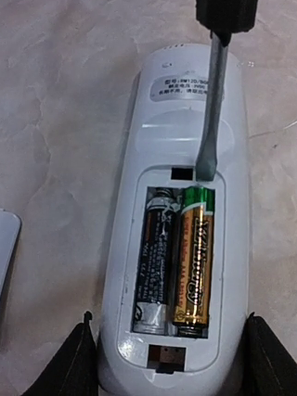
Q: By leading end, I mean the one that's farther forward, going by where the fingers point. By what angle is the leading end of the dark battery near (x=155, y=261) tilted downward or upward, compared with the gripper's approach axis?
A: Up by 37 deg
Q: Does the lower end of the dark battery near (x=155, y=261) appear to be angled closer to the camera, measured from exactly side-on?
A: Yes
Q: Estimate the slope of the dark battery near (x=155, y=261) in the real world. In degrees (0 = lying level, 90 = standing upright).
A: 0 deg
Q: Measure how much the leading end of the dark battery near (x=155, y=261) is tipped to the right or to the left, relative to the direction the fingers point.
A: Right by 7 deg
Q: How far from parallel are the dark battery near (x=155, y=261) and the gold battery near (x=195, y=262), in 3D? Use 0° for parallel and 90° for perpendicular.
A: 1 deg
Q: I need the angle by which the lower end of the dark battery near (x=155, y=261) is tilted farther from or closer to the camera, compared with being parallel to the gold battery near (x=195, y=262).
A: 0 deg
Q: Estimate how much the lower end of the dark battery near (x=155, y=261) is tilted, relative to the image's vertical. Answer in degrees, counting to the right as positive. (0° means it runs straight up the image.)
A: -5
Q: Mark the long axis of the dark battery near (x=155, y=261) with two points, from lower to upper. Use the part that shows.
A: (x=149, y=333) and (x=162, y=188)
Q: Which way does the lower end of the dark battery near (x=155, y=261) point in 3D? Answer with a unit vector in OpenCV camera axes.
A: x=-0.10, y=0.92, z=-0.38
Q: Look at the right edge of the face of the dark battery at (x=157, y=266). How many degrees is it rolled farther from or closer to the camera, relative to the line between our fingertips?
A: Closer by 5 deg
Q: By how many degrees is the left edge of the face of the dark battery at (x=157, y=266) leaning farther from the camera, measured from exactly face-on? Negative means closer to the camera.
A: 7
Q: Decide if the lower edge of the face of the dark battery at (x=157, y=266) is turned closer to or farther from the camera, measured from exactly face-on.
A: Closer
